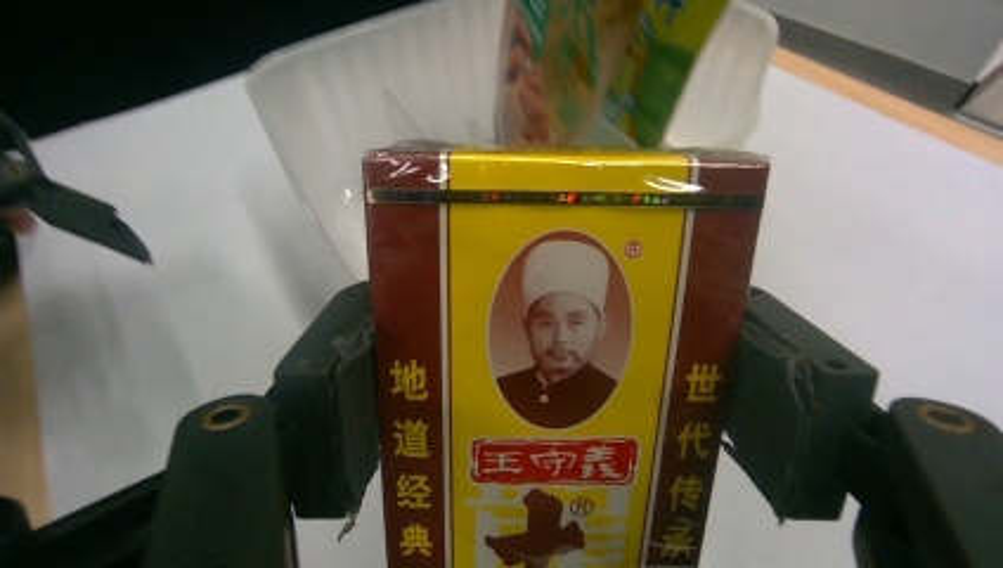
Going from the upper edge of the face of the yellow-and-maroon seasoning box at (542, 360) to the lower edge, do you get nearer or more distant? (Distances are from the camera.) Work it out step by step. Normal (right, down, forward): [0.00, 0.28, -0.96]
Result: more distant
